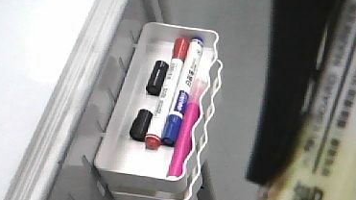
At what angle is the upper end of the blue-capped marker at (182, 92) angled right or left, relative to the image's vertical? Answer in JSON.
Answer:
{"direction": "right", "degrees": 17}
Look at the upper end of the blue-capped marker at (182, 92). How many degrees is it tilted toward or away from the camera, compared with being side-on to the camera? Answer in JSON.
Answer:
{"direction": "away", "degrees": 43}
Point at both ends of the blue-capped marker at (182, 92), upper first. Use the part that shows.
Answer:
(199, 37) and (166, 145)
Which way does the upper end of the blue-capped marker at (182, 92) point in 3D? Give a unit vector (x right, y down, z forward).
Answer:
x=0.24, y=-0.71, z=0.66
